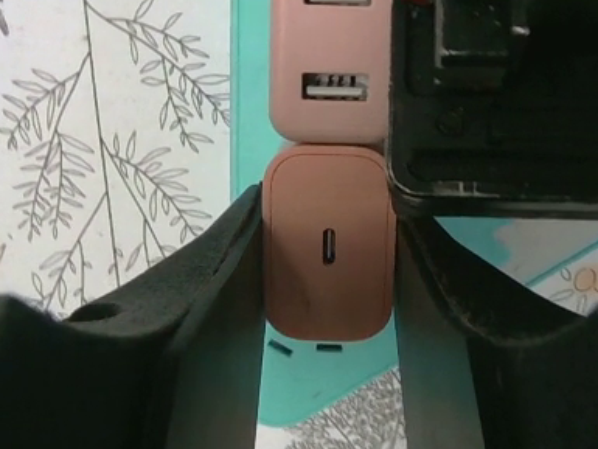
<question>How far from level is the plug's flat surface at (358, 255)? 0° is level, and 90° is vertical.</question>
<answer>10 degrees.</answer>
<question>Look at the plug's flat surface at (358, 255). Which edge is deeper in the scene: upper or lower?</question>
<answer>Lower.</answer>
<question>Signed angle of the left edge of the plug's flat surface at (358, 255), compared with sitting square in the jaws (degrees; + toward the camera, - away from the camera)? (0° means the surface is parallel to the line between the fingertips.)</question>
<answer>5</answer>
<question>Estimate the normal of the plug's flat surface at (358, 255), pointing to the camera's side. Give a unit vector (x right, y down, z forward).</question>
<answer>x=0.02, y=0.23, z=-0.97</answer>
